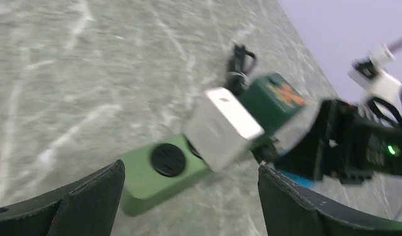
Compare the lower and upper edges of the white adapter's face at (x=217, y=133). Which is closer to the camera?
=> upper
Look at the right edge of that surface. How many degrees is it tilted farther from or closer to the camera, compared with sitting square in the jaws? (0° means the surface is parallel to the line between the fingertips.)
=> 43° closer
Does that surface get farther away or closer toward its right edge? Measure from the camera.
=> closer
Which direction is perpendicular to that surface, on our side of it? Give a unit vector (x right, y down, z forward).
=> [-0.68, 0.24, -0.69]
